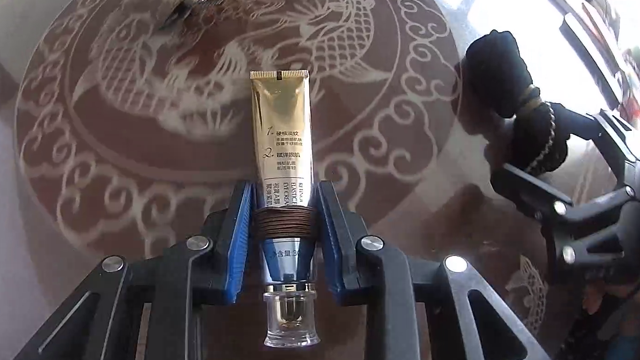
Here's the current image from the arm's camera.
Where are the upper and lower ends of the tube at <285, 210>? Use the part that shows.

<281, 70> and <289, 347>

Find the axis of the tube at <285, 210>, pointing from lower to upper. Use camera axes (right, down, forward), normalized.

(-0.06, -0.98, 0.17)

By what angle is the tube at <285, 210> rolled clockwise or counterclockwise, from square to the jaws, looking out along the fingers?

2 degrees counterclockwise

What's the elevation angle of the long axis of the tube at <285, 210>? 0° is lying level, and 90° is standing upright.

6 degrees

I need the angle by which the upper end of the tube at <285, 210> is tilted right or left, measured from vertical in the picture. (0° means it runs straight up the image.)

2 degrees left

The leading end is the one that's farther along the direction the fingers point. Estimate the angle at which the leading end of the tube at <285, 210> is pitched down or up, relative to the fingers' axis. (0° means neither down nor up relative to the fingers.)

52 degrees up

